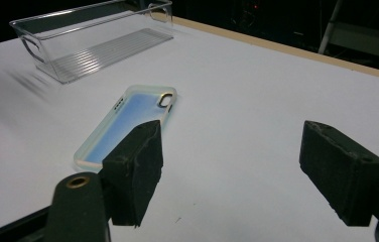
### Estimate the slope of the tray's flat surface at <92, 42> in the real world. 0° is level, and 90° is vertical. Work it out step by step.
Normal (right, down, forward): [0.76, 0.58, -0.30]
Up: [-0.05, -0.75, -0.66]
Result: 74°

